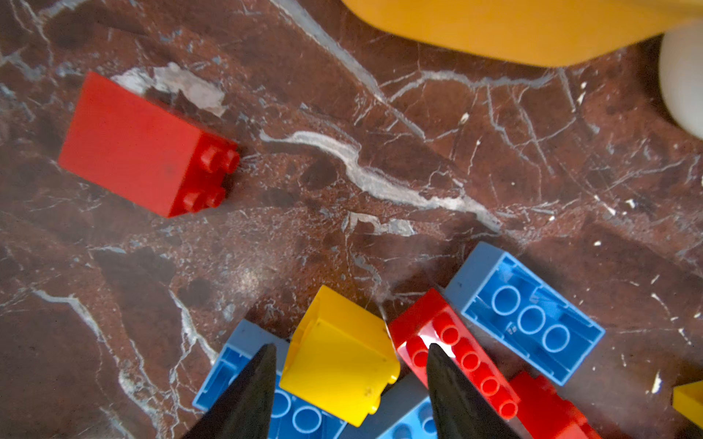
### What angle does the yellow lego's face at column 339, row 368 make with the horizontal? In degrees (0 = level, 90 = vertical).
5°

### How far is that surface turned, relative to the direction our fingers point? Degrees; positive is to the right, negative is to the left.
3

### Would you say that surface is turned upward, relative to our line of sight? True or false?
false

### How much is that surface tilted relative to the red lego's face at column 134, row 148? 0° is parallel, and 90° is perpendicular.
4°

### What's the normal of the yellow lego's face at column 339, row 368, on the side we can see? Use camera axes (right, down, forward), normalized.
(0.06, 0.08, -0.99)

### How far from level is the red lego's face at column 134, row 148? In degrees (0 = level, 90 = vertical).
0°

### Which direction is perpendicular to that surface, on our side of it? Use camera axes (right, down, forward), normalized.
(0.06, 0.16, -0.99)

